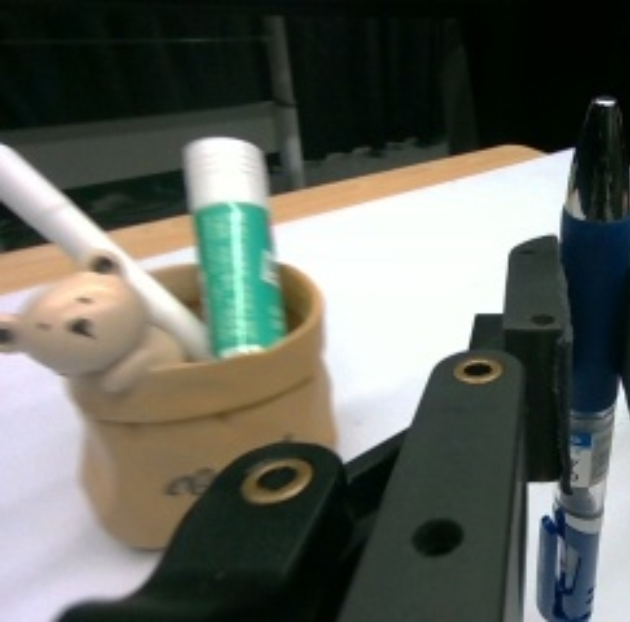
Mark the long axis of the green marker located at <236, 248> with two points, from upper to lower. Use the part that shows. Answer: <221, 138> and <250, 352>
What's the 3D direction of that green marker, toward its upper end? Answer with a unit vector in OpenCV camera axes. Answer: [-0.14, -0.96, 0.24]
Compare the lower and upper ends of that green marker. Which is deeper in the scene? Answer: the upper end
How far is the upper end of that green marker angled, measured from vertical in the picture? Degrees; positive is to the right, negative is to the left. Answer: -8
